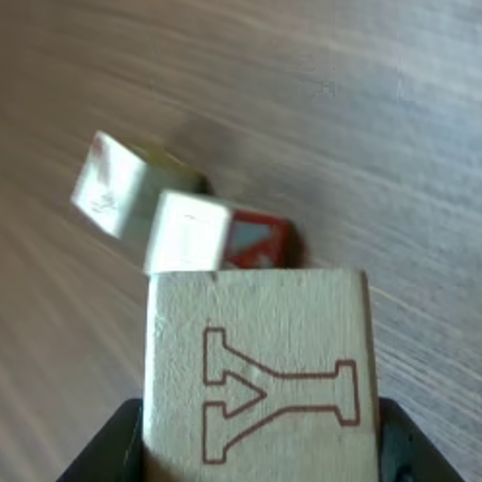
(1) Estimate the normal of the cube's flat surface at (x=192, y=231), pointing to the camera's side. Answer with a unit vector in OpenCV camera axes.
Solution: (-0.66, -0.08, -0.75)
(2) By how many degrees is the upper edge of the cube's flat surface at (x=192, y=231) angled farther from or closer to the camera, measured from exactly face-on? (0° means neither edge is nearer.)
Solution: farther by 7 deg
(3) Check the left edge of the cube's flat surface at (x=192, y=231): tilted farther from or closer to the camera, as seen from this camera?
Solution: farther
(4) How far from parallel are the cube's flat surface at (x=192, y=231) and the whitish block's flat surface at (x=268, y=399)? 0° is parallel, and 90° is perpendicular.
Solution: 42 deg
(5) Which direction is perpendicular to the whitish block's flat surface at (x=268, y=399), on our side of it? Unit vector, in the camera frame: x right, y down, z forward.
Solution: (0.00, -0.28, -0.96)
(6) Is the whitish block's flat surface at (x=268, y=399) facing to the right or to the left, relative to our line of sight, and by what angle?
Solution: right by 2 deg
